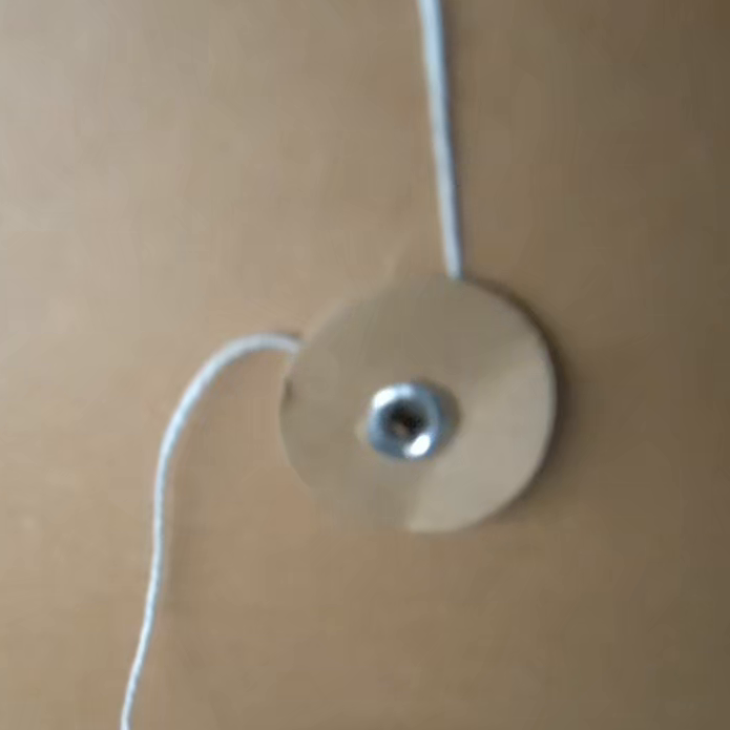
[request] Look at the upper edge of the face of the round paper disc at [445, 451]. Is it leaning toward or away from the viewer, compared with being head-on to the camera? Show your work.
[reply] Normal (right, down, forward): [0.05, 0.23, -0.97]
Result: toward the viewer
